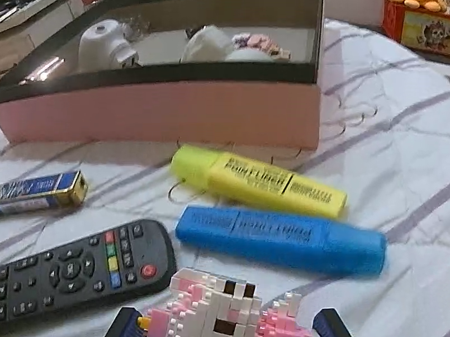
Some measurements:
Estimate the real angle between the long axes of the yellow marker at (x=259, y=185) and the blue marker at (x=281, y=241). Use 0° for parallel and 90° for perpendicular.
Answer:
10 deg.
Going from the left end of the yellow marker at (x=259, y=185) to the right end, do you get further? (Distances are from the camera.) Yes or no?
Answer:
No.
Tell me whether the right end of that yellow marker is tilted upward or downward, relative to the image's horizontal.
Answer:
Down.
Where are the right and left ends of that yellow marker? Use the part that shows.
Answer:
(x=347, y=210) and (x=170, y=161)
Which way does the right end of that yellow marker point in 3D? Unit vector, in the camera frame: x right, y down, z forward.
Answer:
[0.88, 0.23, -0.42]
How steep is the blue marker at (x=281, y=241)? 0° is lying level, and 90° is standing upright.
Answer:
2 deg.
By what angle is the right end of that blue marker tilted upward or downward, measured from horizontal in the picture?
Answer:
9 deg down.
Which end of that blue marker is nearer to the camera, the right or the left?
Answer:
Right.
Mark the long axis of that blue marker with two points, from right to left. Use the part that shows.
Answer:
(x=386, y=258) and (x=175, y=224)
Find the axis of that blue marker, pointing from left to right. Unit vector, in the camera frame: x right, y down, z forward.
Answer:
[0.93, 0.09, -0.34]
